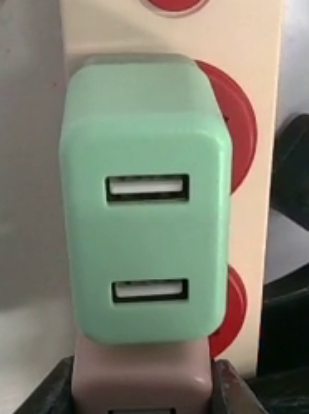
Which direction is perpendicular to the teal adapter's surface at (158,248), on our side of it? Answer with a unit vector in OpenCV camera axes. [0.05, 0.43, -0.90]
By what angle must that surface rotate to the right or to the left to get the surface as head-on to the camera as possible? turn it left by 3 degrees
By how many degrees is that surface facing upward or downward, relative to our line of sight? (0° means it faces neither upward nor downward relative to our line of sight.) down by 29 degrees
